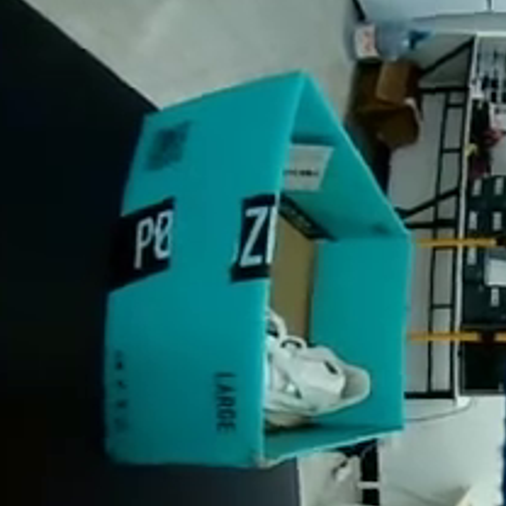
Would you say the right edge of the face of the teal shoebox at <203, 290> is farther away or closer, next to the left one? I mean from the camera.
closer
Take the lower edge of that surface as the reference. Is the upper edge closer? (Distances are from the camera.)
no
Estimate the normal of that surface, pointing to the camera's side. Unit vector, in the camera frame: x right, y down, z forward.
(-0.51, -0.25, -0.82)
